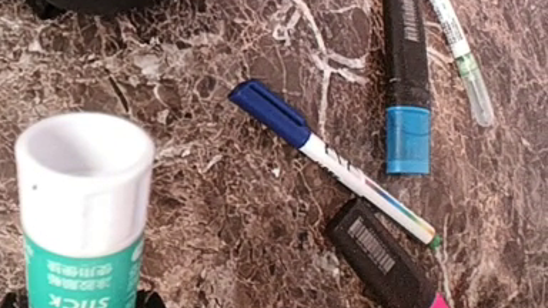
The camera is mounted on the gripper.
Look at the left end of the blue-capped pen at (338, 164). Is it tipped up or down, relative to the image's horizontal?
up
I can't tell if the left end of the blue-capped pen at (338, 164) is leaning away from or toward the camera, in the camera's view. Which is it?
toward the camera
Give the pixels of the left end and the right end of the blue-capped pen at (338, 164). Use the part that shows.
(236, 86) and (438, 247)
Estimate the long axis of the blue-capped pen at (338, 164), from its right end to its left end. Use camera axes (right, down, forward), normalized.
(-0.76, -0.57, -0.30)
